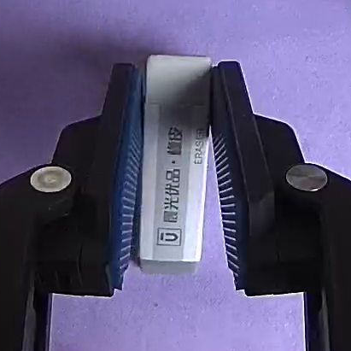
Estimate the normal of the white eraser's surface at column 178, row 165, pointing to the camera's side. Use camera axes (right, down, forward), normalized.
[0.03, 0.11, -0.99]
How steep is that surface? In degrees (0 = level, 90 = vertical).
13 degrees
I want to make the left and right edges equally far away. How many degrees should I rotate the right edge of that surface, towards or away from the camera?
Turn it towards the camera by 2 degrees
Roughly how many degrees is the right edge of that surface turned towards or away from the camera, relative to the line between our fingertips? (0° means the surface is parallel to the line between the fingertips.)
Away from the camera by 1 degree
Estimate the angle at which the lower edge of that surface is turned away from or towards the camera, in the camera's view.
Away from the camera by 5 degrees
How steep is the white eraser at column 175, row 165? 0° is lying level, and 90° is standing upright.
1 degree
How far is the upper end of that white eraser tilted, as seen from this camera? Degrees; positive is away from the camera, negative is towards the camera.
-5
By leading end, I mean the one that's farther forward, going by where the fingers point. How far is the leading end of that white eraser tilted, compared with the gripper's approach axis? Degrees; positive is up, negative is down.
56
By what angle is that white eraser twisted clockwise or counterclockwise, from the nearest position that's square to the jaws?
Clockwise by 2 degrees
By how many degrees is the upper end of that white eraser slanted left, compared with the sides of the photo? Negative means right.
-2
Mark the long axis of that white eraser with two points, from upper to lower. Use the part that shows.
column 178, row 56 and column 172, row 273
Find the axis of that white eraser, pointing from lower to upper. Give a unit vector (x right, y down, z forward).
[0.03, -0.99, -0.11]
